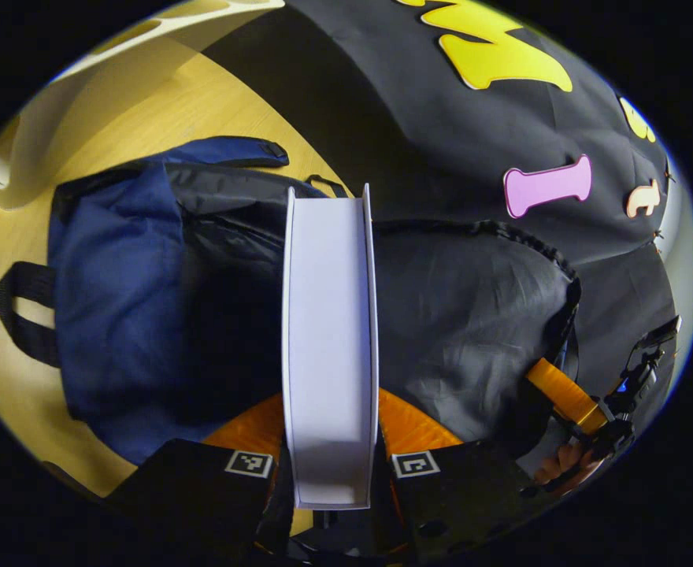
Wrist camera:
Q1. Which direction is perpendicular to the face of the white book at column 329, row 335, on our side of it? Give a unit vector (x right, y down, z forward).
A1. x=0.03, y=-0.26, z=-0.97

